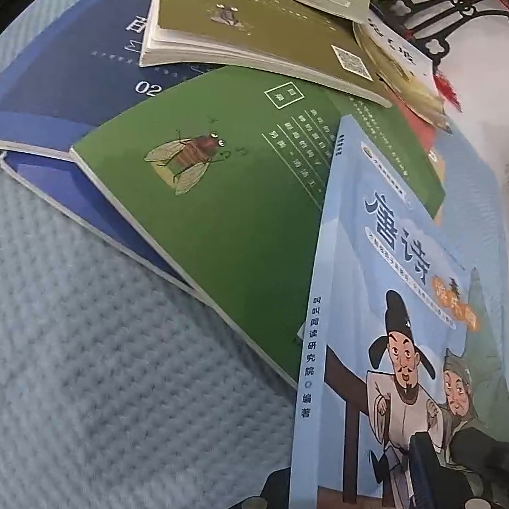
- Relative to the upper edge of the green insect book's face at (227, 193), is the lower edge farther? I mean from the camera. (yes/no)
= No
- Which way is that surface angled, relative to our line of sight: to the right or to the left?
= To the right
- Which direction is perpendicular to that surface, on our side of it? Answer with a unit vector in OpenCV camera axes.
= [0.49, -0.26, -0.83]
